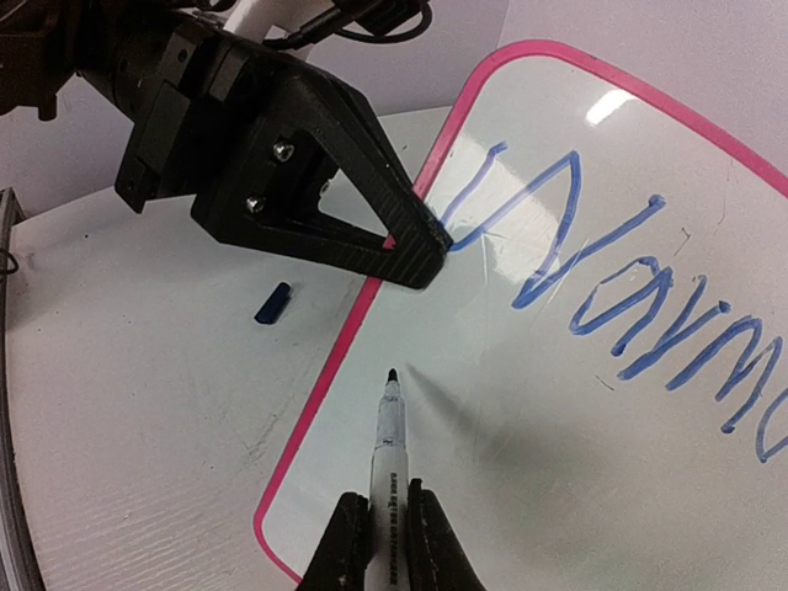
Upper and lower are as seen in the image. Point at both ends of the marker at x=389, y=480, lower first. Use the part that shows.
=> x=386, y=590 and x=391, y=369
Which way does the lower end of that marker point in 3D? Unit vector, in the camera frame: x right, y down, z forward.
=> [0.00, 0.37, -0.93]
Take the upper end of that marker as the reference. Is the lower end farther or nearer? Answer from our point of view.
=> Nearer
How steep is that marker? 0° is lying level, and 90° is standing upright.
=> 28°
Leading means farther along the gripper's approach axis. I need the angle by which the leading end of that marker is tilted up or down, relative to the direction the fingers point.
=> 4° down
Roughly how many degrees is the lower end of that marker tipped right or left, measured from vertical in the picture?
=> 1° left
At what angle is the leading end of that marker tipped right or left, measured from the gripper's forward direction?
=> 2° right
